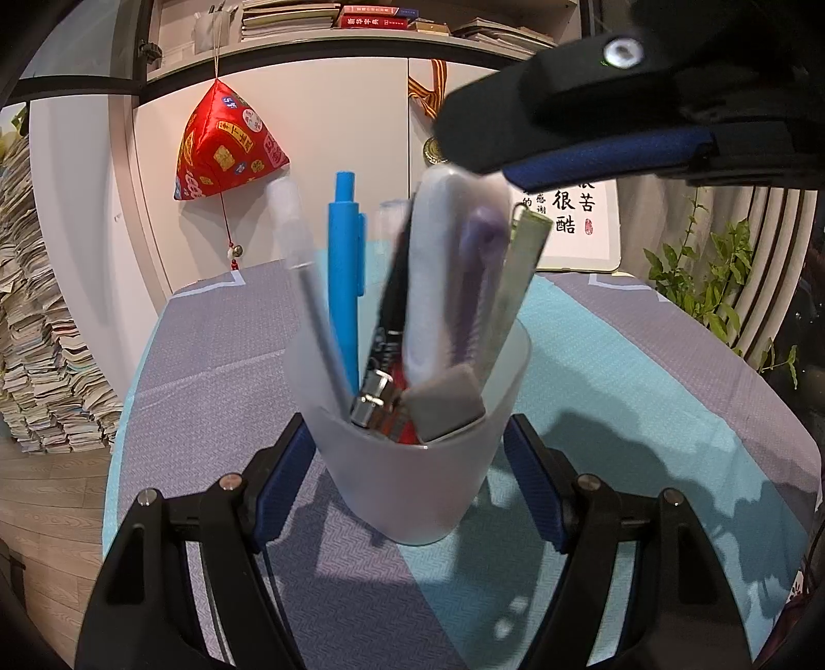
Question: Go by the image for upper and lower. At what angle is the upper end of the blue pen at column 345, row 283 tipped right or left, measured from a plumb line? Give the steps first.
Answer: Ends: upper column 346, row 171; lower column 350, row 395
Axis, lower to upper (right, down, forward): [0.02, -0.96, -0.27]
Up: [0.00, -0.79, -0.61]
Result: 6 degrees right

